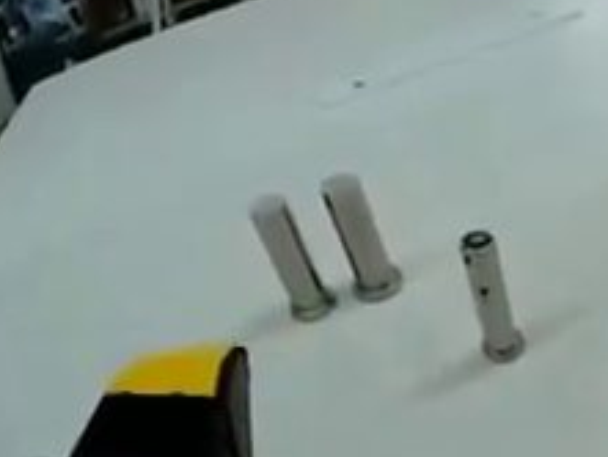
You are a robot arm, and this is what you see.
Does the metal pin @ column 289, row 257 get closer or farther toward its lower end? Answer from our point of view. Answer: farther
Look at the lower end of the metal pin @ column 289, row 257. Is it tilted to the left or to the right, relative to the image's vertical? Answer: to the right
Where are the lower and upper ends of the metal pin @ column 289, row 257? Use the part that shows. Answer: column 318, row 317 and column 262, row 196
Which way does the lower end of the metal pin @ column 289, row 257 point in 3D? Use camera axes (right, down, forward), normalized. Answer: (0.33, 0.79, 0.51)
